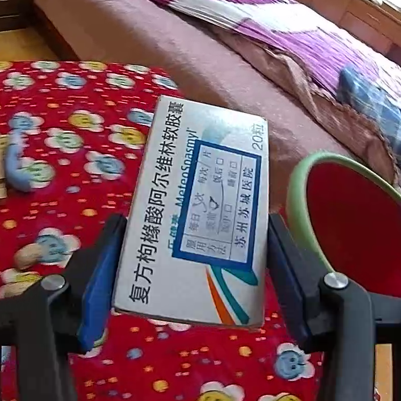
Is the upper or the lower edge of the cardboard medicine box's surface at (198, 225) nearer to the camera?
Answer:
lower
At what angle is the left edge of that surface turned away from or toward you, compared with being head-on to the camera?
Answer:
10° toward
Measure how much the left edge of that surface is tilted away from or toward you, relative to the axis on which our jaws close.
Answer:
9° toward
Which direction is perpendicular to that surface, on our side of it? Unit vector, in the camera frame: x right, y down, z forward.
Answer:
(0.17, -0.42, -0.89)
